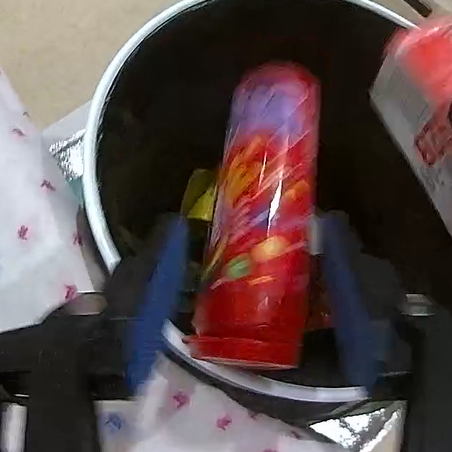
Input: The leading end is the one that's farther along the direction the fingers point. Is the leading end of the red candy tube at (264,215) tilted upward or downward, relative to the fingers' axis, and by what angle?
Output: 44° upward
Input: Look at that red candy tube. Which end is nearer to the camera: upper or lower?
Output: the lower end
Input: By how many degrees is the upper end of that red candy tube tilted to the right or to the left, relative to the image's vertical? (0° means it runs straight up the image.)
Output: 8° to the right
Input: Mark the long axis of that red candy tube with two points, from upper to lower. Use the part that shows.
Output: (283,62) and (242,366)
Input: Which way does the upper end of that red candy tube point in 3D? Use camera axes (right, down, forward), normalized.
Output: (0.16, -0.95, 0.26)
